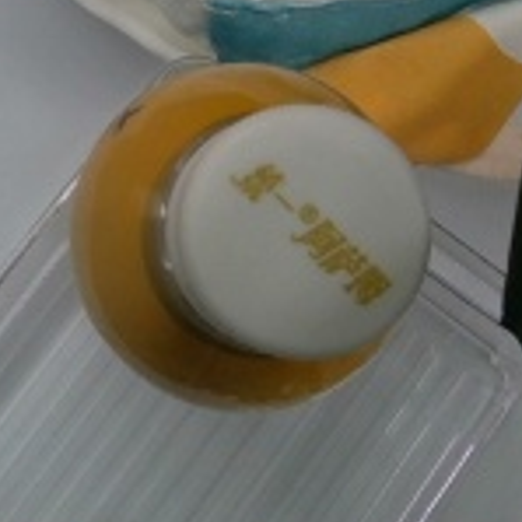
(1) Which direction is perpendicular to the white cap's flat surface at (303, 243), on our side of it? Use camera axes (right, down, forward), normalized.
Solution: x=0.17, y=0.03, z=-0.98
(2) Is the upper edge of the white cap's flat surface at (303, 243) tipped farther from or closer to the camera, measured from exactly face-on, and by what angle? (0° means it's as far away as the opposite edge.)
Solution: closer by 1 degree
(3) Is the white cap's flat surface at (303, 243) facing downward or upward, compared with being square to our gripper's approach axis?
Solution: up
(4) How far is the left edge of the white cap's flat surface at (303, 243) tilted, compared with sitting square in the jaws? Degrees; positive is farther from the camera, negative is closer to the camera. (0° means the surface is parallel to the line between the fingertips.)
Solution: -1
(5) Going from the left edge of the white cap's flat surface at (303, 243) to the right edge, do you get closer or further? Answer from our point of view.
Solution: further
